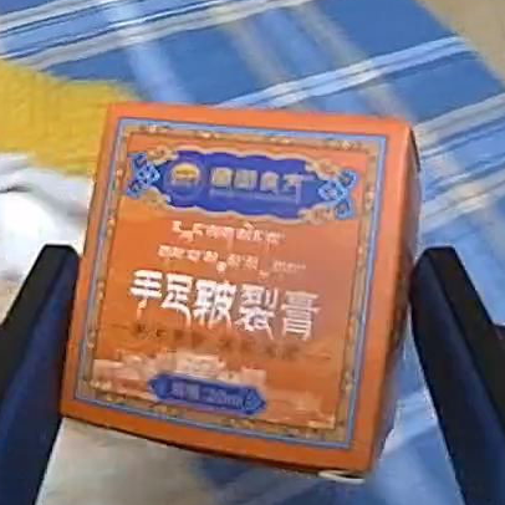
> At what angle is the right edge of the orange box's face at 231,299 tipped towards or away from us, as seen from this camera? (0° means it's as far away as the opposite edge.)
Towards by 15 degrees.
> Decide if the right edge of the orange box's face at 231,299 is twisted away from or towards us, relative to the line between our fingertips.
Towards.
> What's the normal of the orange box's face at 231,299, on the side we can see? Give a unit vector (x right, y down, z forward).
(-0.23, -0.08, -0.97)
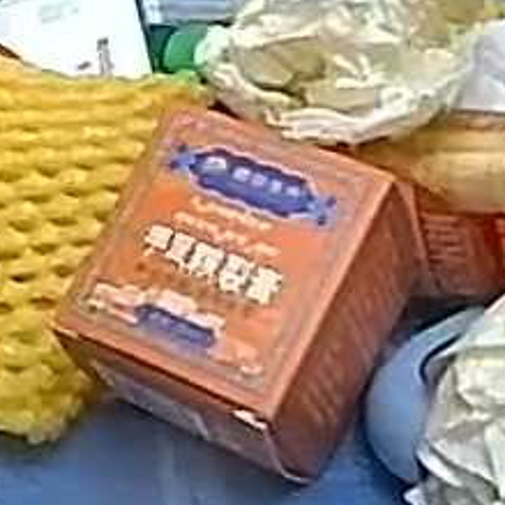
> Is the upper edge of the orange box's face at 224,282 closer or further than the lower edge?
Further.
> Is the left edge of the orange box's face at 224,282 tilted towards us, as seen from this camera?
No.
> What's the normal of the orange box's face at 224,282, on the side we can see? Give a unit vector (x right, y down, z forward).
(-0.17, -0.37, -0.91)
